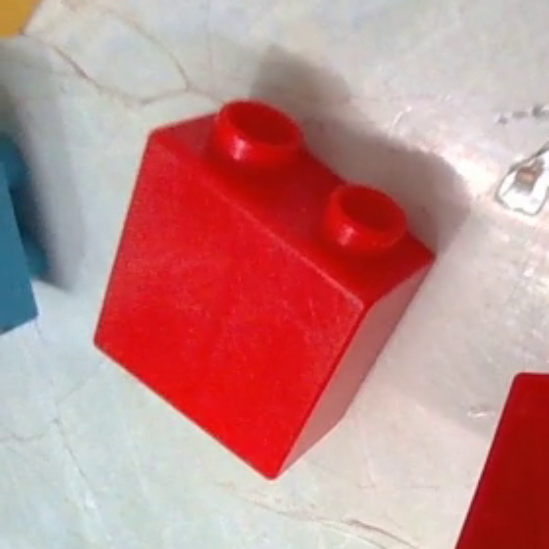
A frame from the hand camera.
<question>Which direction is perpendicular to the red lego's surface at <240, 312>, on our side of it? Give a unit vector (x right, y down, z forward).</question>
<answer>x=-0.61, y=0.40, z=-0.68</answer>
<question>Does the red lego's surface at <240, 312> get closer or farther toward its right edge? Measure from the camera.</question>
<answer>Closer</answer>
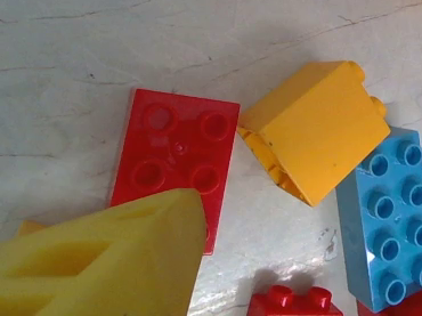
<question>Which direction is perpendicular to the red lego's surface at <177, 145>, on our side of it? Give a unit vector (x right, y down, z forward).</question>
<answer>x=0.21, y=0.12, z=-0.97</answer>
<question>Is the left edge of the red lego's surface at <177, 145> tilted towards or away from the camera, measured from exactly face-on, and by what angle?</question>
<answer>8 degrees towards the camera</answer>
